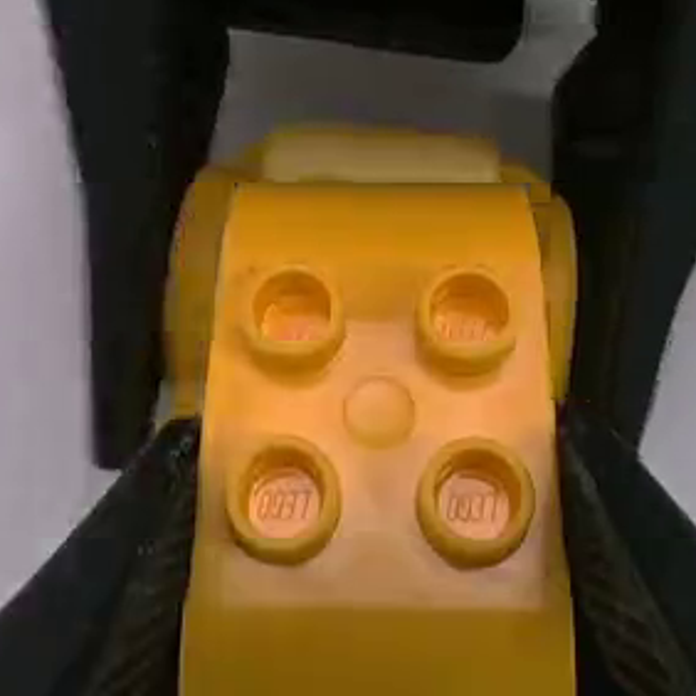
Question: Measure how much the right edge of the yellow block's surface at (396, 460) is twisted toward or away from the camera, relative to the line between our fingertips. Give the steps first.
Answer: Normal (right, down, forward): [0.00, -0.35, -0.94]
Line between the fingertips: [1.00, 0.00, -0.03]
Result: 2° away

